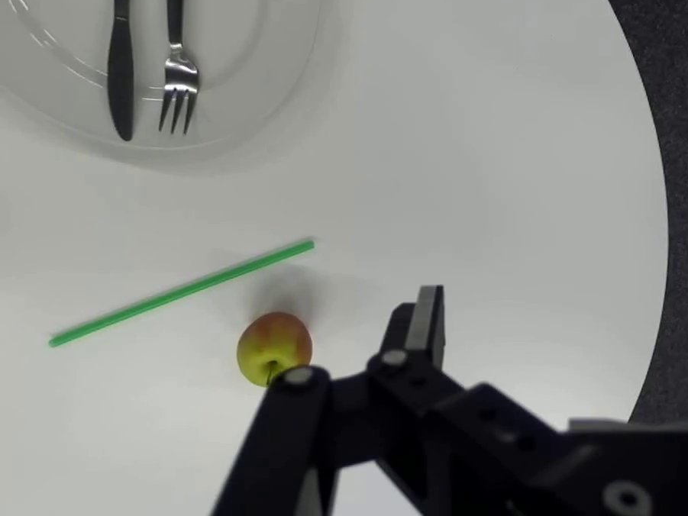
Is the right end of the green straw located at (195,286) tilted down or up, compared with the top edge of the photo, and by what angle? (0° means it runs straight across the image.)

up by 21 deg

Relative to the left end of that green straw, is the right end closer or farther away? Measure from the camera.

closer

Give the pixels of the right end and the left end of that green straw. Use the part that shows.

(314,242) and (47,342)

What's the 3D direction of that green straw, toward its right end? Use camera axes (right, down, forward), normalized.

x=0.92, y=-0.36, z=-0.15

